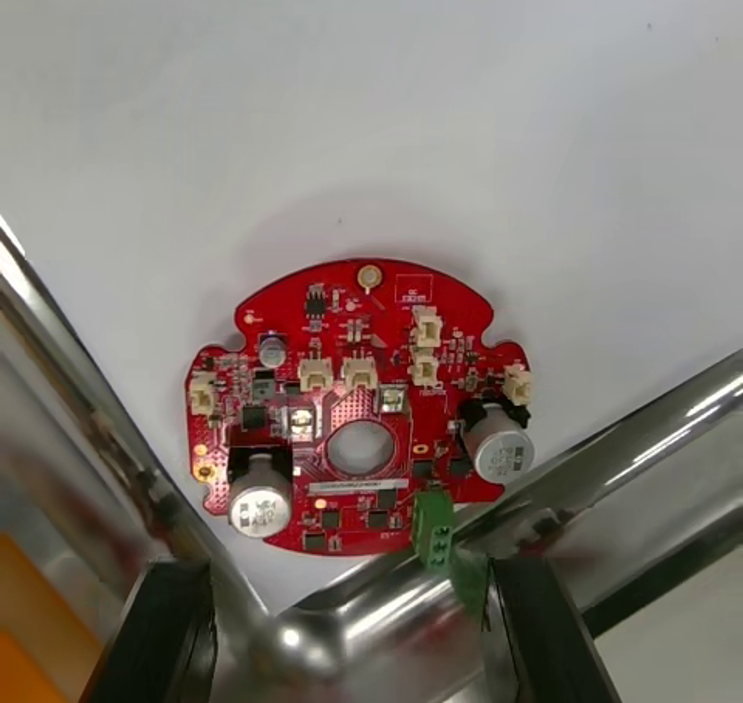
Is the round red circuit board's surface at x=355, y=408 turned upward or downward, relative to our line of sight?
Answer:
down
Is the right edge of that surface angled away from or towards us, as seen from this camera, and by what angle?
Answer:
away by 8°
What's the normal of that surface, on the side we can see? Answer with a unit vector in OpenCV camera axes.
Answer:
x=0.15, y=0.43, z=-0.89
